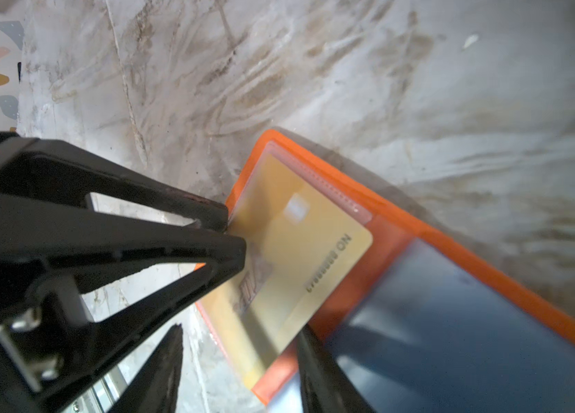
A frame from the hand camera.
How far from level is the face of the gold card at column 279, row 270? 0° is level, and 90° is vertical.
8°
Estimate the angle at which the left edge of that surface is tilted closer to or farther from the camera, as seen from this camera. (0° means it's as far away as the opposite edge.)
Farther by 31°
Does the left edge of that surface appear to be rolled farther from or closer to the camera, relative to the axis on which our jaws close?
Farther
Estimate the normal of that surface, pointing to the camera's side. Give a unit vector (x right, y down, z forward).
[-0.49, -0.07, -0.87]
